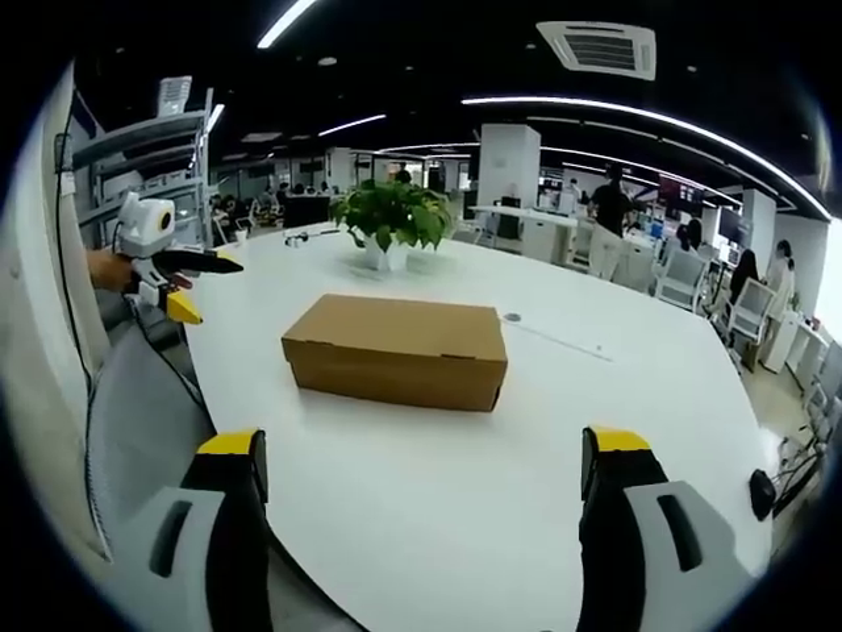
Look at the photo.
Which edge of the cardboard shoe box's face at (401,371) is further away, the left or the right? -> Left.
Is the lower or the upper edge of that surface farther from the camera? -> Lower.
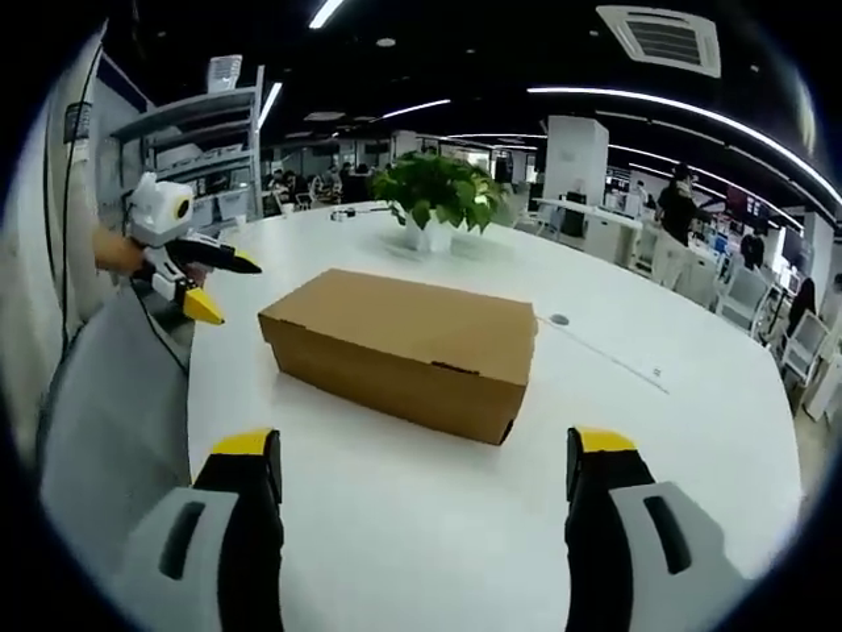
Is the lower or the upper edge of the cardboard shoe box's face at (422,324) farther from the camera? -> Upper.
